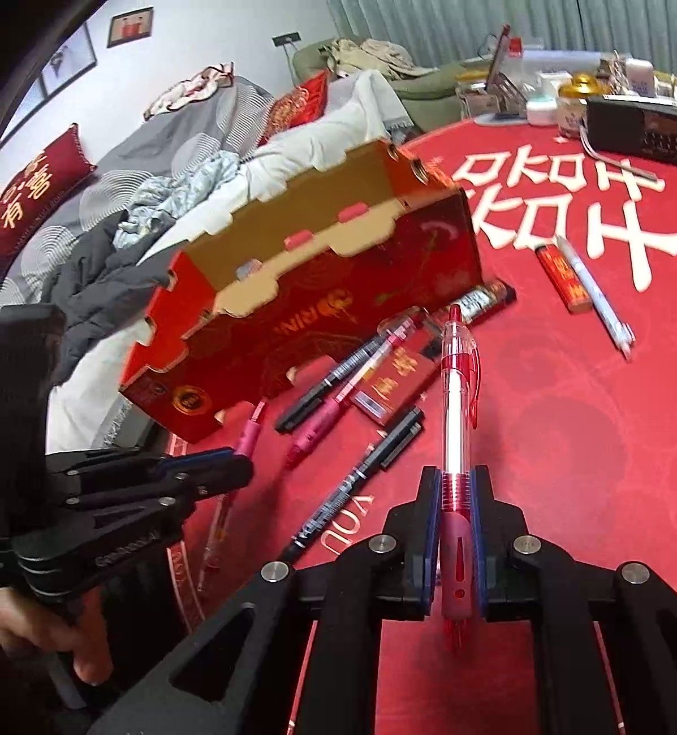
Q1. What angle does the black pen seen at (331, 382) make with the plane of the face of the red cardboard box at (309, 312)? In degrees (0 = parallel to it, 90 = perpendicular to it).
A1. 19°.

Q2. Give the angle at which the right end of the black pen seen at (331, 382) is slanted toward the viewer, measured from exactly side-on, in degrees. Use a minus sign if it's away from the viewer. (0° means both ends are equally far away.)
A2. 3

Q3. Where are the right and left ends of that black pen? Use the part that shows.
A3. (386, 333) and (278, 432)

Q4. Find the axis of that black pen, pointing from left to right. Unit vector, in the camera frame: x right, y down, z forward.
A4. x=0.75, y=-0.66, z=0.00

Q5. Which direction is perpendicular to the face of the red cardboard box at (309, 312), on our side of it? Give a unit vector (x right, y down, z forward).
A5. x=0.18, y=0.69, z=-0.70

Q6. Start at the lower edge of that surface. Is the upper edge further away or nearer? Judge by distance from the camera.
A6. Nearer.

